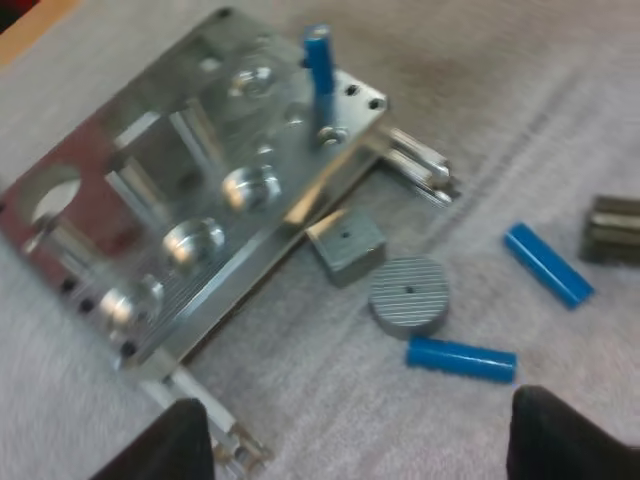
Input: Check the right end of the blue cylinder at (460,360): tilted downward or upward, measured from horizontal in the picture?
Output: downward
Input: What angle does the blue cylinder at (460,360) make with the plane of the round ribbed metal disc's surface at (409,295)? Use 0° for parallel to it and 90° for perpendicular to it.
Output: 2 degrees
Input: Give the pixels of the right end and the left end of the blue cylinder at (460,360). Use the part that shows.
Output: (516,371) and (407,348)
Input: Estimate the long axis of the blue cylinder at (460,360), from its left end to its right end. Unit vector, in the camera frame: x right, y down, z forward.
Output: [0.95, 0.16, -0.27]
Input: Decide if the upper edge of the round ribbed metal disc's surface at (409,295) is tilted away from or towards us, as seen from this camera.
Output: away from us
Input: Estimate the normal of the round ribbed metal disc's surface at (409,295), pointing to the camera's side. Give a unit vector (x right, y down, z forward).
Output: [-0.21, -0.46, -0.86]
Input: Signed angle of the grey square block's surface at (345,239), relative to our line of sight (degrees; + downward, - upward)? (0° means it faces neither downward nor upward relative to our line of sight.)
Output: -28
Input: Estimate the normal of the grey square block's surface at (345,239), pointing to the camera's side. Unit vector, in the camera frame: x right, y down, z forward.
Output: [-0.22, -0.45, -0.86]
